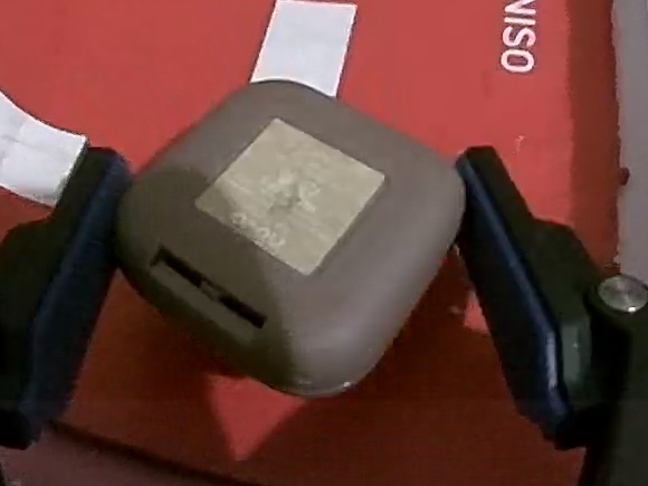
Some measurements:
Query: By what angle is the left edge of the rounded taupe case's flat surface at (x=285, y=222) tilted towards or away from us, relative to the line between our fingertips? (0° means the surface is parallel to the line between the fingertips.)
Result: Away from us by 2°.
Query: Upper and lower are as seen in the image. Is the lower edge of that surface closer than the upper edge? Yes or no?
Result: Yes.
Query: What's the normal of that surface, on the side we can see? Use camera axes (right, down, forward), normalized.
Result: [0.01, -0.48, -0.88]
